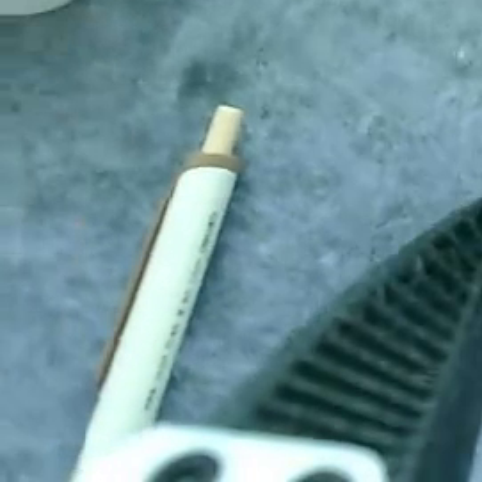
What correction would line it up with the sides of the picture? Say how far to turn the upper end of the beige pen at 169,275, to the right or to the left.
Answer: Turn it 20 degrees left.
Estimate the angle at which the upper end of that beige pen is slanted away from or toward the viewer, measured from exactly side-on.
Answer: 3 degrees toward.
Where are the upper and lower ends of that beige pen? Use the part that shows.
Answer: 231,107 and 102,468
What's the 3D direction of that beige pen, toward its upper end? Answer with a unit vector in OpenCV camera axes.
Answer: (0.27, -0.96, 0.00)
